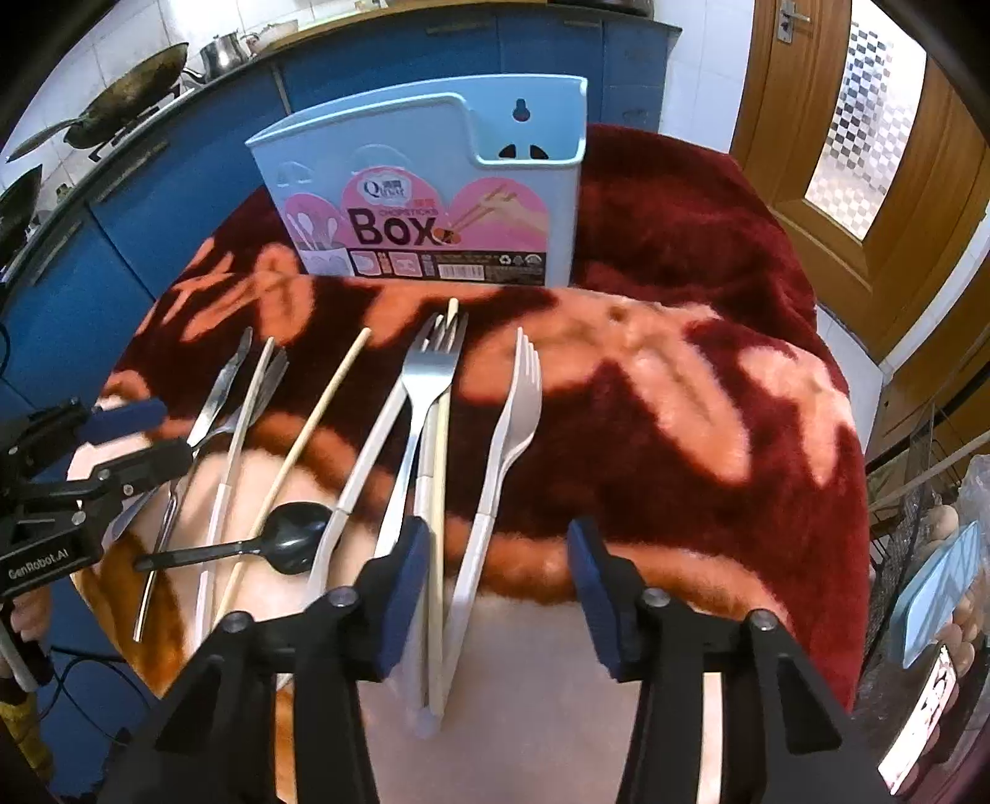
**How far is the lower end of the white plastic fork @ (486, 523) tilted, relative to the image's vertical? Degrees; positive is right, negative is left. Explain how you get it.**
Ends: lower (430, 710); upper (539, 333)
Result: -16

